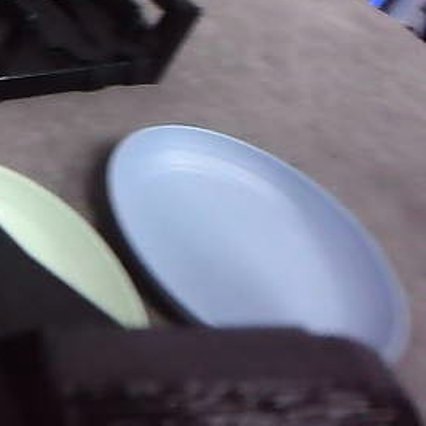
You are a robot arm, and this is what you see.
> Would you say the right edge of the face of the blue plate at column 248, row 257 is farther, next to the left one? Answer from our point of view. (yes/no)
yes
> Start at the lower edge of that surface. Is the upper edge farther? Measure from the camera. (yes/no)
yes
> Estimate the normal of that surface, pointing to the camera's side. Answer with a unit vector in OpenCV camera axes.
(0.50, -0.64, -0.58)
